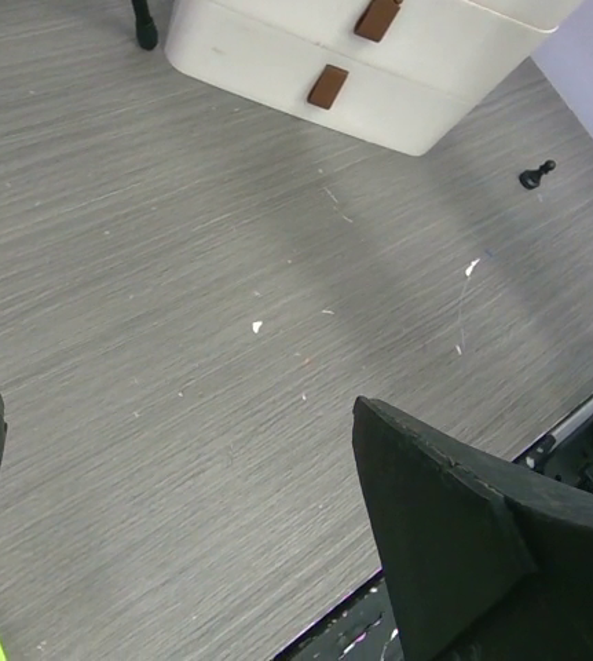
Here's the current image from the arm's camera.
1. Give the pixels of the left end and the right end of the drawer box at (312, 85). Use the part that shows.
(168, 32) and (458, 140)
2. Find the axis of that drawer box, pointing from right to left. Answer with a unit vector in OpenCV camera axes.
(-0.89, -0.25, -0.38)
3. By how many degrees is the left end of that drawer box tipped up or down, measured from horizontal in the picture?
Up by 20 degrees
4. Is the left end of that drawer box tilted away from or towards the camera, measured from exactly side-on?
Towards the camera
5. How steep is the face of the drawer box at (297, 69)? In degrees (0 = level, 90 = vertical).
90 degrees
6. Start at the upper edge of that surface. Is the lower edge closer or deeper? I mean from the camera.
Deeper
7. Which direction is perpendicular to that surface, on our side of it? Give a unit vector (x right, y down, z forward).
(-0.07, 0.90, -0.42)
